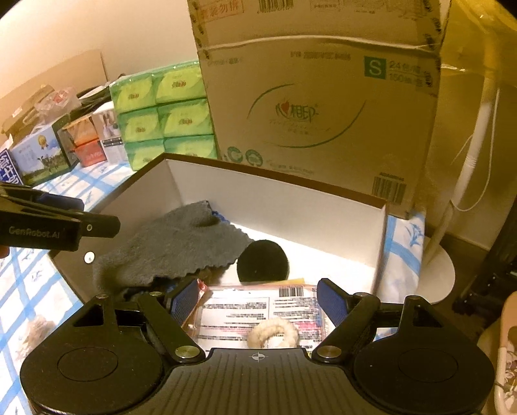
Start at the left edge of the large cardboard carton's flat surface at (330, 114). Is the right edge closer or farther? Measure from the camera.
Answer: closer
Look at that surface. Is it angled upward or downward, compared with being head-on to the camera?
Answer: down
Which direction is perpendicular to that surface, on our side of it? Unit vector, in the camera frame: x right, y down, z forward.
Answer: (-0.53, 0.61, -0.59)
